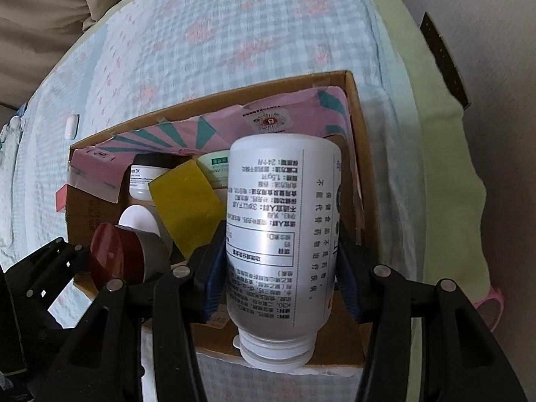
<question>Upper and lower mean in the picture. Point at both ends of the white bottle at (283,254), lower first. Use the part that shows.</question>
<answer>(276,372) and (288,133)</answer>
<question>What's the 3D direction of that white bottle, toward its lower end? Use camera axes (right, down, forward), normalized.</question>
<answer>[-0.04, 0.99, 0.09]</answer>
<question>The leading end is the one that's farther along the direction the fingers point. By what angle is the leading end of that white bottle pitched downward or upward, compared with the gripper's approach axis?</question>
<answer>72 deg up</answer>
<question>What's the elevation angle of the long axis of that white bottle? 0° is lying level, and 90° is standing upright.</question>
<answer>5 deg</answer>
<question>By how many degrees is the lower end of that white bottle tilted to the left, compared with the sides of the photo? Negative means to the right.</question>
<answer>3</answer>
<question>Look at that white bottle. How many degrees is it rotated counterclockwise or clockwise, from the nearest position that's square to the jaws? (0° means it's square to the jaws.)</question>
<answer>3 deg CW</answer>
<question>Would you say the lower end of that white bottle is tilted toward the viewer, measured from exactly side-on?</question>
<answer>no</answer>
